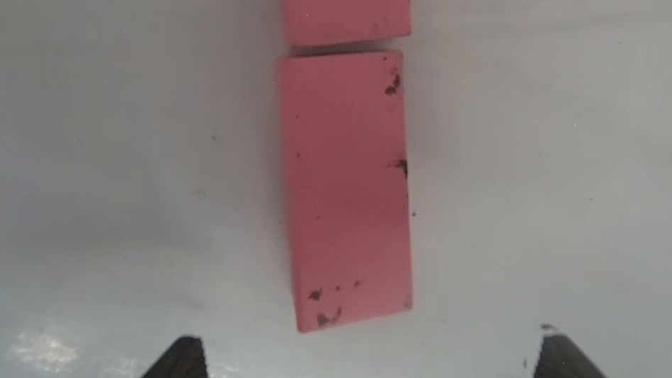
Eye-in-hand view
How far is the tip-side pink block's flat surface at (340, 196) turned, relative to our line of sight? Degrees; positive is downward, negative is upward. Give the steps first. Normal (right, down, forward): (0.18, 0.27, -0.95)
Result: 17
